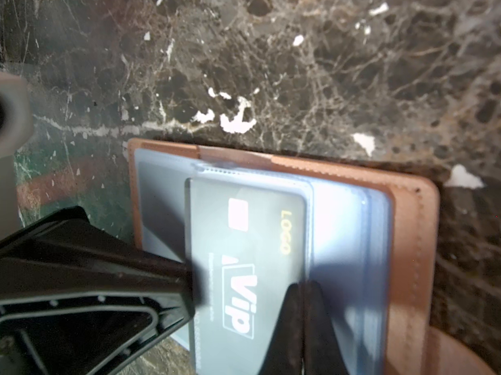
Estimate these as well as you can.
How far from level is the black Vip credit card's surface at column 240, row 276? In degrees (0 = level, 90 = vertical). 6 deg
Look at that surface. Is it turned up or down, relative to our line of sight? Down
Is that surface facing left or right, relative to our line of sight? Left
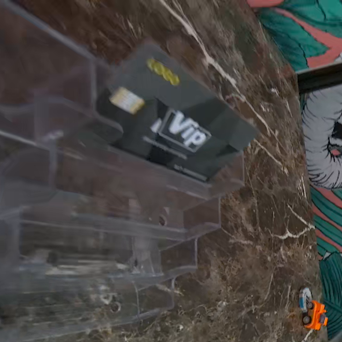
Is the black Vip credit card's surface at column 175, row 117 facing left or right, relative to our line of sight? Right
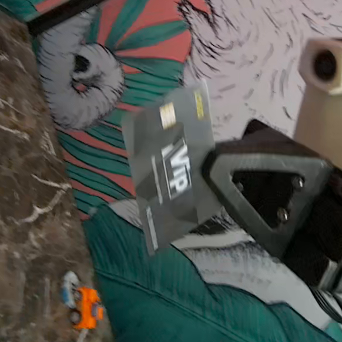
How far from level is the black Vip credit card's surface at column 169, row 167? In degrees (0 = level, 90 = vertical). 65 deg
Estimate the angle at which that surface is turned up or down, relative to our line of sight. 29 deg down
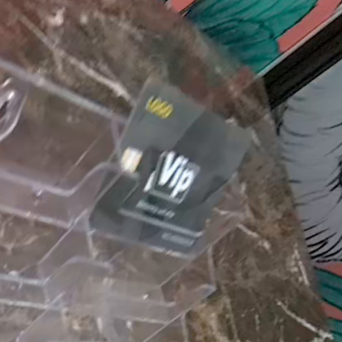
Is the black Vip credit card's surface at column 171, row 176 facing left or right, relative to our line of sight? Right
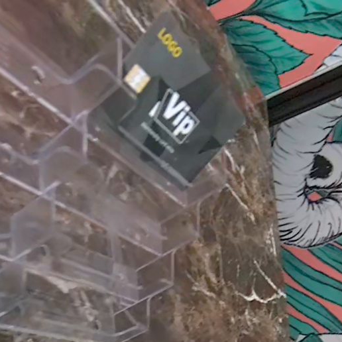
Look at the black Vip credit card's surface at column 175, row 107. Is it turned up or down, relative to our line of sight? Down
